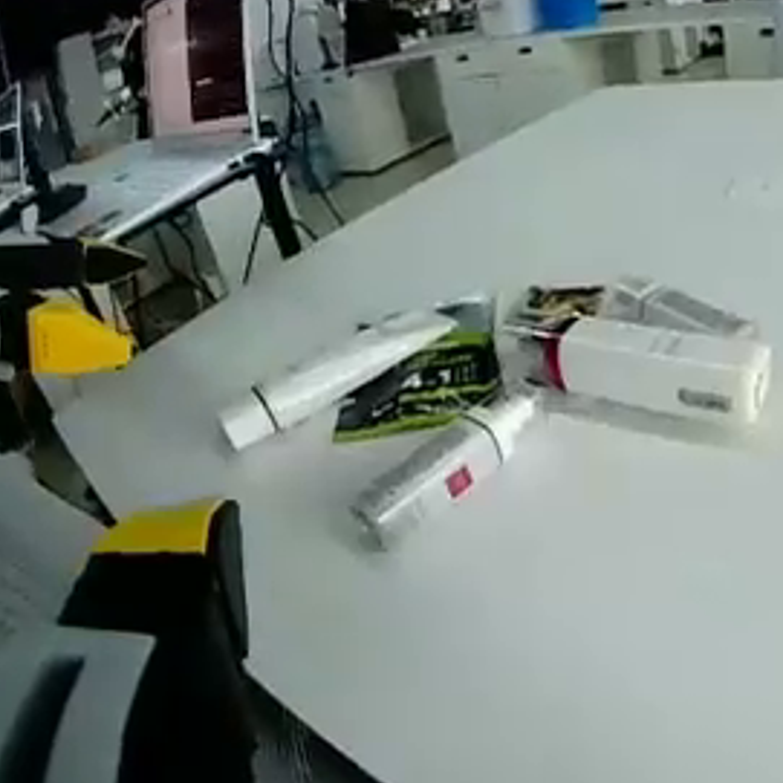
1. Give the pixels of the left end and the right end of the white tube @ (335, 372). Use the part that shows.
(225, 435) and (448, 309)
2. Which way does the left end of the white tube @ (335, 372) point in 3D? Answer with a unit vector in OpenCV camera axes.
x=-0.81, y=0.50, z=-0.32
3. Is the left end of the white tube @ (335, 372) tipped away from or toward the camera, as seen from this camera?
Toward
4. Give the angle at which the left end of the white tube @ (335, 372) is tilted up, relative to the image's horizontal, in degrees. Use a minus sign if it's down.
-29
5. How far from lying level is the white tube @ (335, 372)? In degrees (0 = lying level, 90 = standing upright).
2 deg
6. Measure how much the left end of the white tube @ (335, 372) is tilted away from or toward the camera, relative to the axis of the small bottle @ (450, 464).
Away by 3 deg
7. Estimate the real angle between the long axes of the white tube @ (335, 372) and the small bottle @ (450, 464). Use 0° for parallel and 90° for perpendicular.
3 deg
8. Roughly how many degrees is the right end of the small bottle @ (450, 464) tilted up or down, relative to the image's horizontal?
Up by 37 deg
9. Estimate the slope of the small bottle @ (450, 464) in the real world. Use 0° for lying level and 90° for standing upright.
3 deg
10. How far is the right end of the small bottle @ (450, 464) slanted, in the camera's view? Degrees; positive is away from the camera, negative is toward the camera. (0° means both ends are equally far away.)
23
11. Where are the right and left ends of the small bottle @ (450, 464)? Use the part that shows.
(536, 397) and (363, 529)
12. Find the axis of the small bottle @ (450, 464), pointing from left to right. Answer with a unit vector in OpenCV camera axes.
x=0.78, y=-0.51, z=0.37
